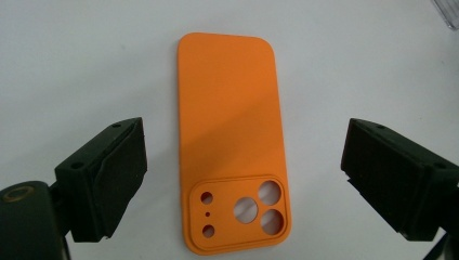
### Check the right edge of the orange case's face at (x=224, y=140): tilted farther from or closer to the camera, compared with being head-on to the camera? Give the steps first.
Normal (right, down, forward): [0.23, -0.20, -0.95]
Result: farther

